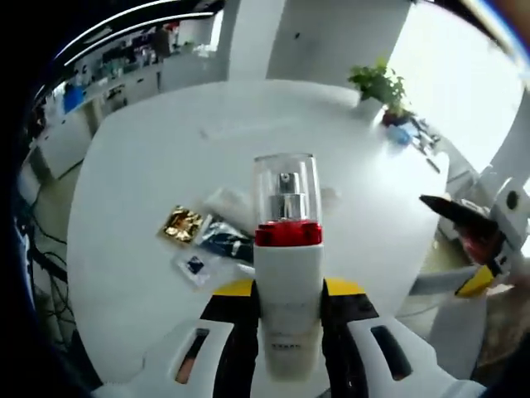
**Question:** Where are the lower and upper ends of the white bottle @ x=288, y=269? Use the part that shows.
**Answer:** x=293, y=380 and x=282, y=154

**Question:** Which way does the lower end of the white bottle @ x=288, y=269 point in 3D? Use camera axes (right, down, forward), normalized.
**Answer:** (0.04, 0.99, -0.13)

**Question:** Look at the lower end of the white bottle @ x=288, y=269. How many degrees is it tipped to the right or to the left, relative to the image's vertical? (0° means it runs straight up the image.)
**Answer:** 3 deg right.

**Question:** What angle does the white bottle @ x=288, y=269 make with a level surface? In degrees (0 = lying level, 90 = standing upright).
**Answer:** 31 deg.

